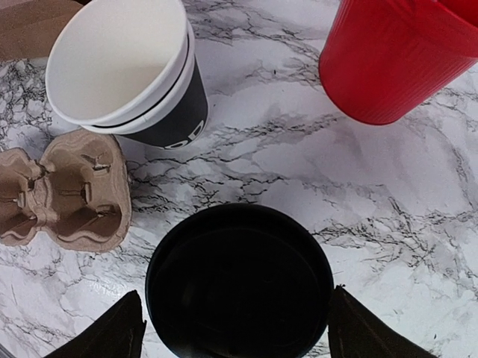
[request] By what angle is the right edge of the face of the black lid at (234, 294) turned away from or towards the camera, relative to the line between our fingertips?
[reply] 7 degrees towards.
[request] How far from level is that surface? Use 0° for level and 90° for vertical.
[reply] 2 degrees.
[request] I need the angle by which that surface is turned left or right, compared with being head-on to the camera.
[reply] 7 degrees left.
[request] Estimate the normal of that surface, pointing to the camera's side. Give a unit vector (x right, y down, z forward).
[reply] (-0.09, -0.09, -0.99)
